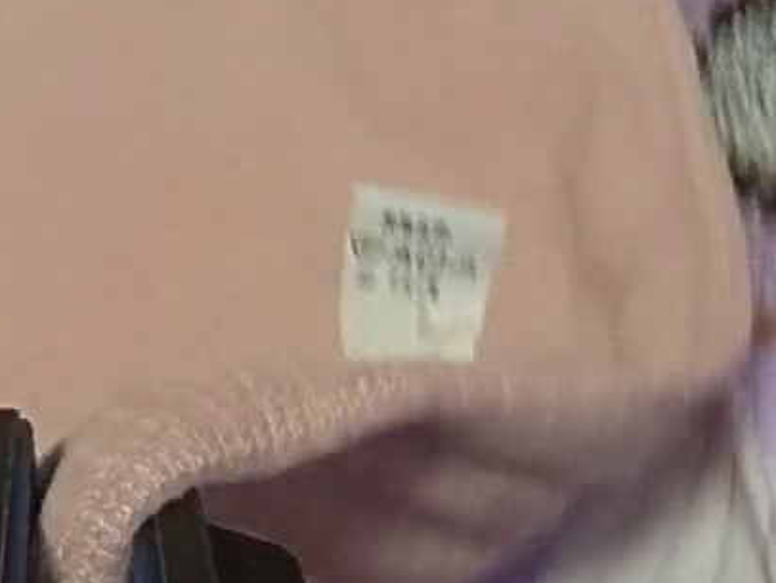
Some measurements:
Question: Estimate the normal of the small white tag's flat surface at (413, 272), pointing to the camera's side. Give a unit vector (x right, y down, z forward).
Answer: x=-0.27, y=-0.46, z=-0.85

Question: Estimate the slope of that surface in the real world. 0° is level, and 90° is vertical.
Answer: 3°.

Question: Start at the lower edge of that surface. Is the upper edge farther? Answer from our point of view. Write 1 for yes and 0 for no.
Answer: 1

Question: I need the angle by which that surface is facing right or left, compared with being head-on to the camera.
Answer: 17° left.

